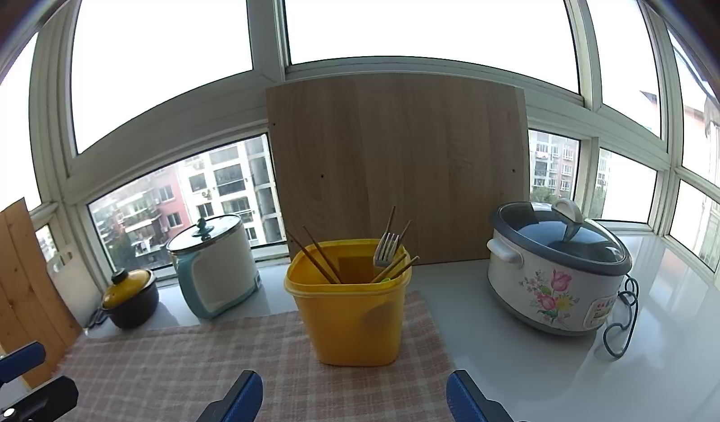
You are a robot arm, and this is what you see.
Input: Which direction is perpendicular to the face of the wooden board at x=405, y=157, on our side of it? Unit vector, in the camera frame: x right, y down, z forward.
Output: [0.07, 0.16, -0.99]
